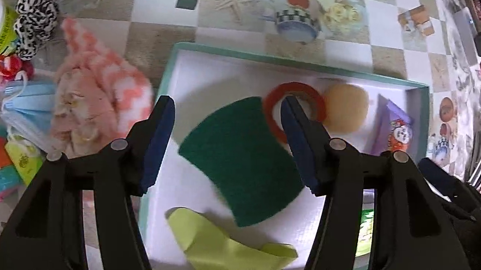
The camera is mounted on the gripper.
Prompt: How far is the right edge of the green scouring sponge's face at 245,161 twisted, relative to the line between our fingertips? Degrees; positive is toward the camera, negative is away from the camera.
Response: -5

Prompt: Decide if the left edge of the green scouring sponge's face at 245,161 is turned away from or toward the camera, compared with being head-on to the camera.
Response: toward

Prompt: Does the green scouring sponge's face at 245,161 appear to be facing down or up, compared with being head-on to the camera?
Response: down

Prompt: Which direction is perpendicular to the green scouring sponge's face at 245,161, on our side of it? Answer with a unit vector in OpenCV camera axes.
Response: [0.16, 0.09, -0.98]

